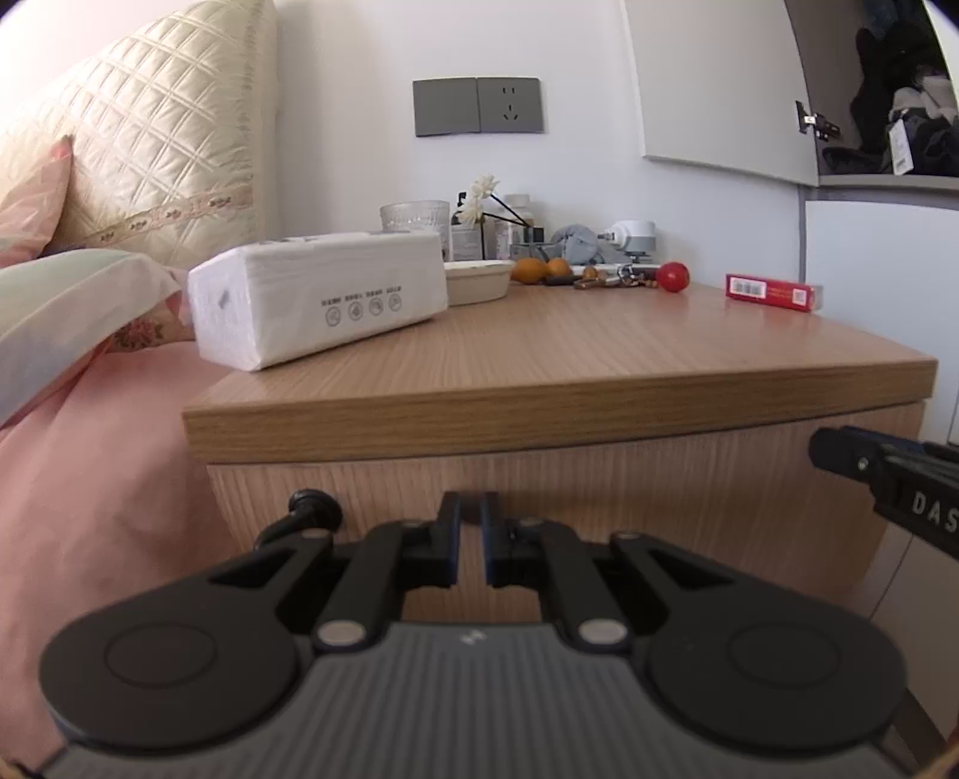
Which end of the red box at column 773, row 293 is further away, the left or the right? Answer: Left
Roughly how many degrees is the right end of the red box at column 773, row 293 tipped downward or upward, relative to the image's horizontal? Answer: Down by 9°
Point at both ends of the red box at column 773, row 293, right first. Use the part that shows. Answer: column 820, row 301 and column 725, row 285
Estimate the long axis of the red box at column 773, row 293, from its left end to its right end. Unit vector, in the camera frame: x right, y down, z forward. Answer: (0.56, 0.24, -0.79)
